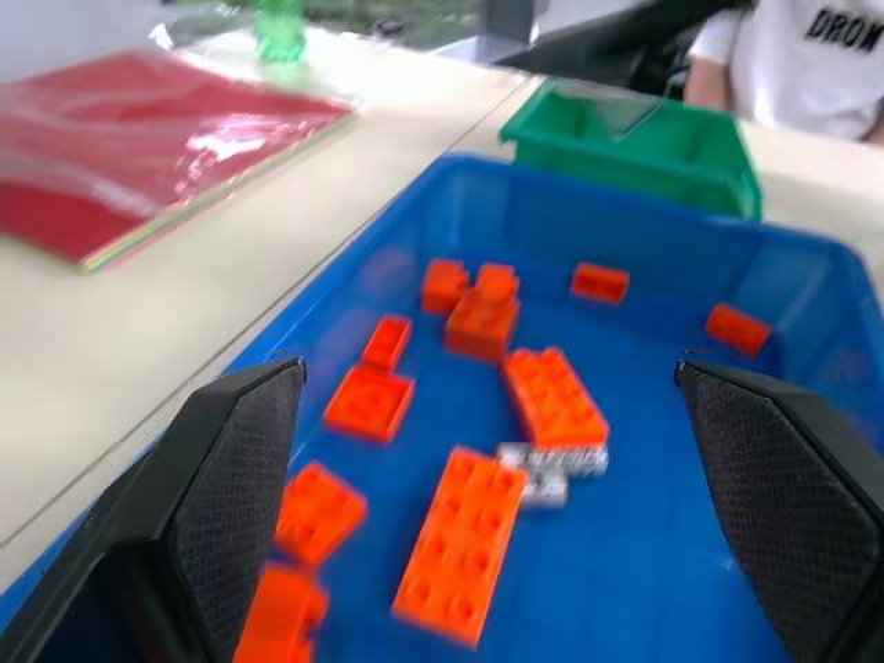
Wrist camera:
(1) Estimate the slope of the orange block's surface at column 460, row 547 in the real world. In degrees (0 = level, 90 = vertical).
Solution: 8 deg
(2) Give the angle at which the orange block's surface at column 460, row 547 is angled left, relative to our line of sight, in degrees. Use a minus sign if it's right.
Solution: -6
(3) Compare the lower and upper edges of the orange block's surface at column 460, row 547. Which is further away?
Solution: Upper
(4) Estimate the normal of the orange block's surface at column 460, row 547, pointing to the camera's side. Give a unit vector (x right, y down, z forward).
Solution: [0.08, -0.63, -0.77]
